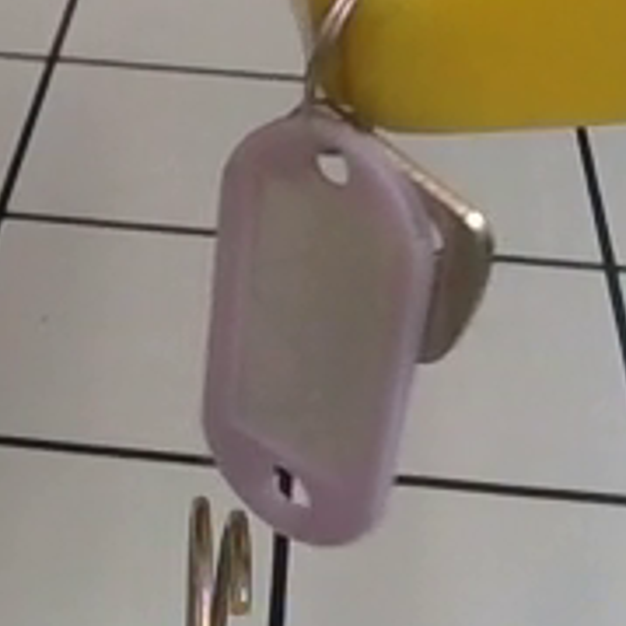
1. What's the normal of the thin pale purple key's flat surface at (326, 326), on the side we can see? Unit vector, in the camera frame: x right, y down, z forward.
x=-0.48, y=0.29, z=-0.83
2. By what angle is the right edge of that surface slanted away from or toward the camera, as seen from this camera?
Toward by 30 deg
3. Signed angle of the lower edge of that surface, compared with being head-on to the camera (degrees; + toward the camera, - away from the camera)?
-20
